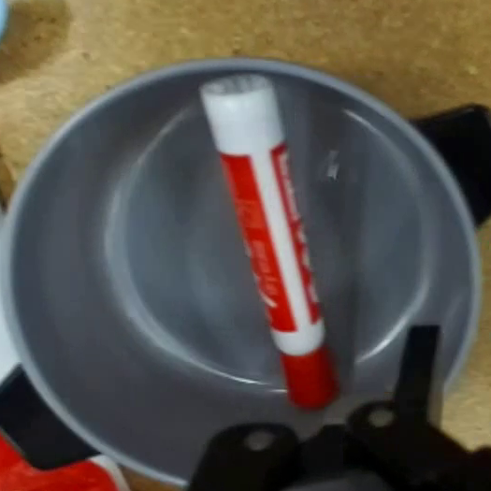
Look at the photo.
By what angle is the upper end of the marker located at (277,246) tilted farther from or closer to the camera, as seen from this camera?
closer to the camera by 36°

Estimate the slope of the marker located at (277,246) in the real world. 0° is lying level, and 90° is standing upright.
20°

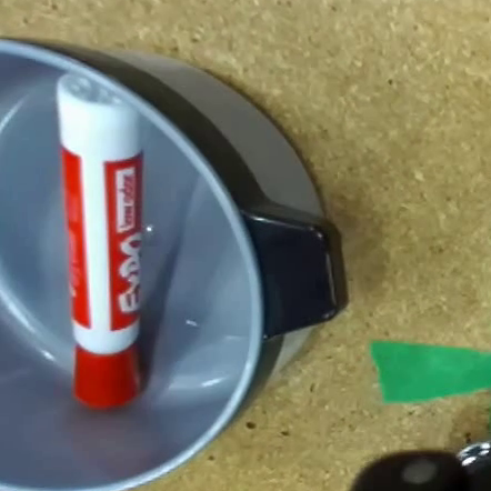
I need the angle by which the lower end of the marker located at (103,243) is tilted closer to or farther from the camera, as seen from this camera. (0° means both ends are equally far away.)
farther from the camera by 41°

